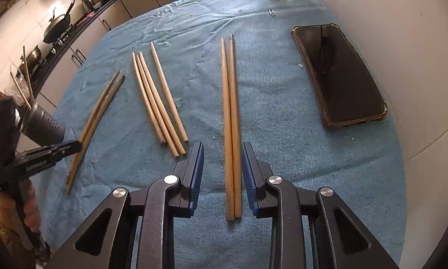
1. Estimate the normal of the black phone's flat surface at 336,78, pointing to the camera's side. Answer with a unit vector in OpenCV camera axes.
[-0.32, -0.39, -0.86]
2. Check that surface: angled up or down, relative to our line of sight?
up
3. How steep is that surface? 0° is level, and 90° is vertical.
4 degrees
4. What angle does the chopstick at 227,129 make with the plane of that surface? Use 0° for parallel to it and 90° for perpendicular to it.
1 degree
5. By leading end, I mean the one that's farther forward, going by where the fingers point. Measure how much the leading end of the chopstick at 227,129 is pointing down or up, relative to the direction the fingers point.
up by 39 degrees
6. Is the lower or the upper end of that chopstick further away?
upper
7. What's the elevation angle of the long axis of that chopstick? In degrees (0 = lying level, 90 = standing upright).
0 degrees
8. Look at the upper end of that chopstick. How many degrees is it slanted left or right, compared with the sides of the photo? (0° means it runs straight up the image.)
left by 2 degrees
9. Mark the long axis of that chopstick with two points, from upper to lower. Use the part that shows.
222,37 and 230,221
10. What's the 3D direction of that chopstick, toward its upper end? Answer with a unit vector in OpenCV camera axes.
[-0.03, -0.90, 0.43]
